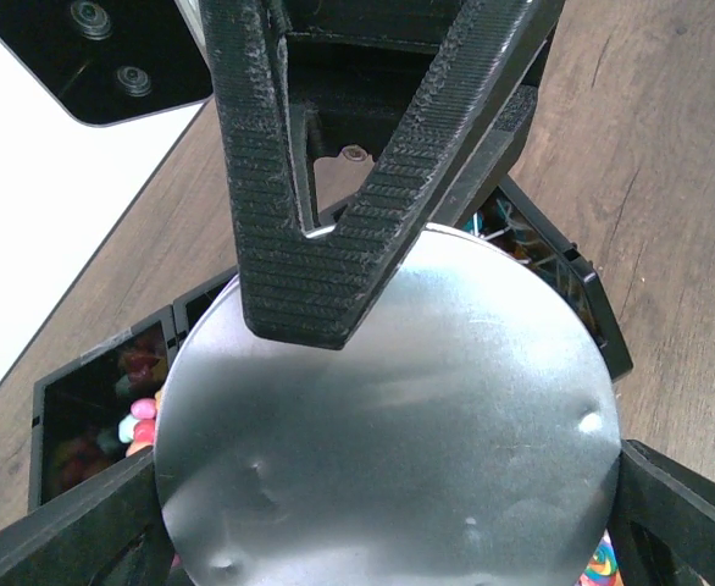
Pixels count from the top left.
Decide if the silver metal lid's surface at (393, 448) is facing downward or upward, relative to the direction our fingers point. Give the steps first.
Normal (right, down, forward): (-0.05, 0.13, -0.99)
Fingers: (0.06, -0.41, 0.91)
Result: Upward.
